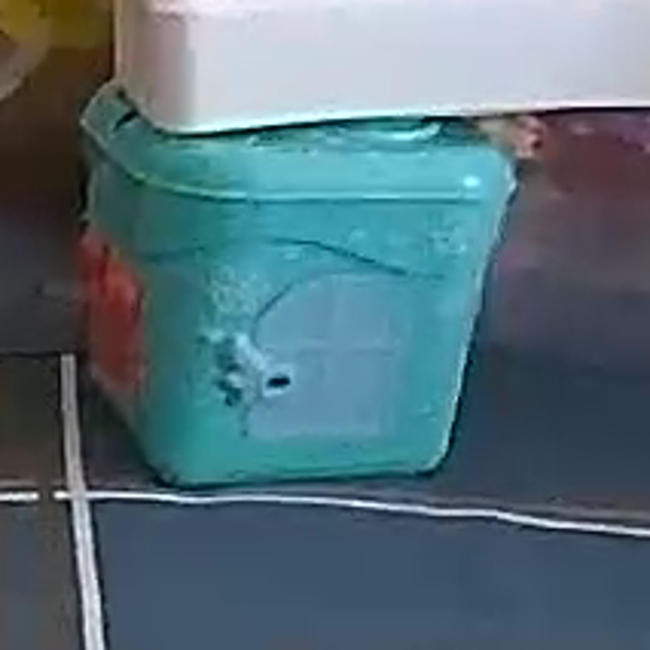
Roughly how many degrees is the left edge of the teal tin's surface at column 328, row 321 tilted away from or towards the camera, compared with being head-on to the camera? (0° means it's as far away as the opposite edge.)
21 degrees towards.
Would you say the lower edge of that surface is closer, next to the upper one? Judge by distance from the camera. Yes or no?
No.
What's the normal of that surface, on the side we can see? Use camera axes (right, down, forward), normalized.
(0.31, 0.44, -0.84)
